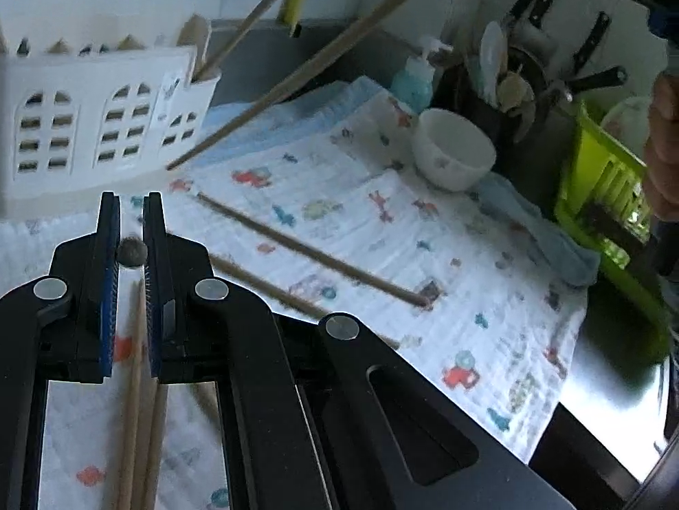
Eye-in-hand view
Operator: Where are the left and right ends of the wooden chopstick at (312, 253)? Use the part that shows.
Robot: (195, 195) and (429, 305)
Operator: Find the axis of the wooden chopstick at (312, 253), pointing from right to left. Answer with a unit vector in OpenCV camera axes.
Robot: x=-0.89, y=-0.43, z=-0.12
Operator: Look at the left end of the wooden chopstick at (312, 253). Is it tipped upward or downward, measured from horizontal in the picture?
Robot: up
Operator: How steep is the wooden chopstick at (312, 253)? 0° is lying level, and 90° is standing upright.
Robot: 1 degree
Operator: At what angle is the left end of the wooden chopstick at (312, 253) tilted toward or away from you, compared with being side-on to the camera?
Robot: 4 degrees toward
